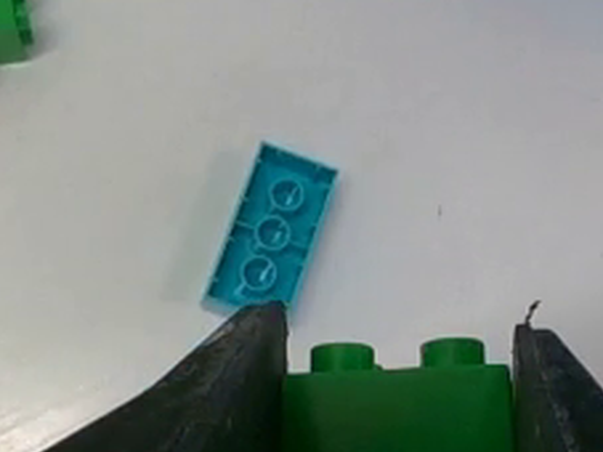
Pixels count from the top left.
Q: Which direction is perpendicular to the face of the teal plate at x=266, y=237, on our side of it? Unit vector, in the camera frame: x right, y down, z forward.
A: [0.25, -0.30, -0.92]
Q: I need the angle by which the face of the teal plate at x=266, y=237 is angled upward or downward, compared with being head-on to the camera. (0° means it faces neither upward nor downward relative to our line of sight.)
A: Up by 17°
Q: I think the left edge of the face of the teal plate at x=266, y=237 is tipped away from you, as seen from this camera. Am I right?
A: No
